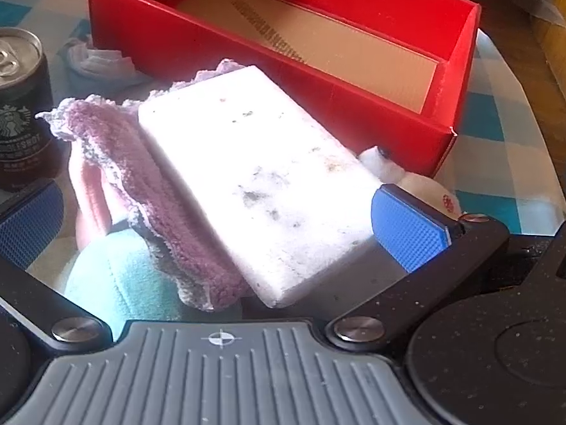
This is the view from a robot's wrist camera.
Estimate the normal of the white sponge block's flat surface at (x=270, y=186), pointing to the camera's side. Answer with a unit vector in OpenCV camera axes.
x=0.10, y=-0.56, z=-0.82
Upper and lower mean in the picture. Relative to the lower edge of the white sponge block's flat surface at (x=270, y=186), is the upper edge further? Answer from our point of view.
Yep.
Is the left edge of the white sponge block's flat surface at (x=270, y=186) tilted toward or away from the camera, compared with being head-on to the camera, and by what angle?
Toward by 6 degrees.
